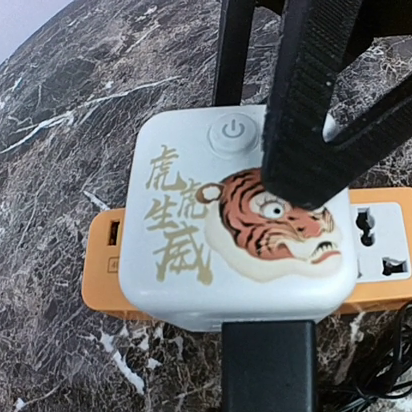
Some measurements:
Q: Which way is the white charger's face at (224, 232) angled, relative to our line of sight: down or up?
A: up
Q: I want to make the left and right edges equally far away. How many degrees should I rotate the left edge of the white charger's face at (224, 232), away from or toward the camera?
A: turn it 8 degrees toward the camera
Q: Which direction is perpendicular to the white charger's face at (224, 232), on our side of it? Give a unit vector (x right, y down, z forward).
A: [-0.17, -0.43, -0.89]
